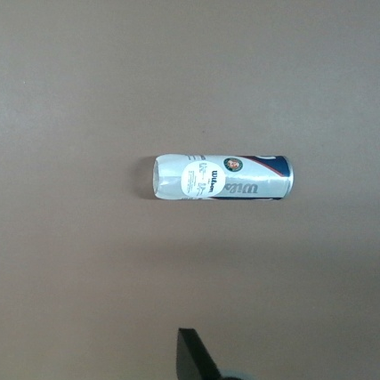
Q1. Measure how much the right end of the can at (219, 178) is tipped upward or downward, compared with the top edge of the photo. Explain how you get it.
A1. Ends: right (293, 180); left (153, 176)
Result: downward by 1 deg

